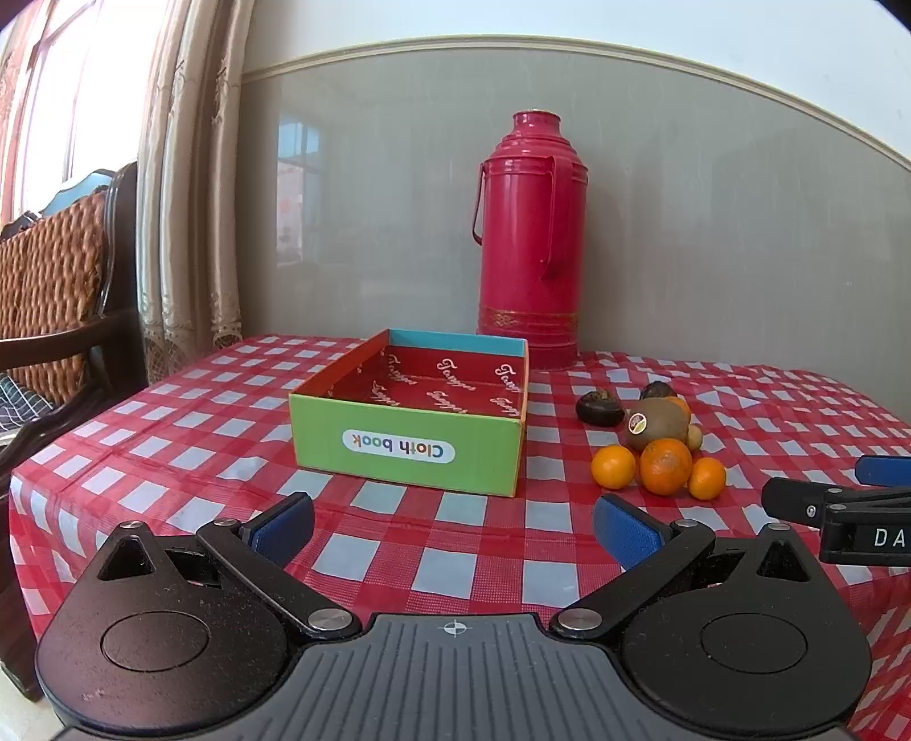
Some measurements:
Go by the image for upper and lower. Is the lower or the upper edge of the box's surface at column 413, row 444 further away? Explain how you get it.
Normal (right, down, forward): [-0.17, 0.32, -0.93]
Result: The lower edge
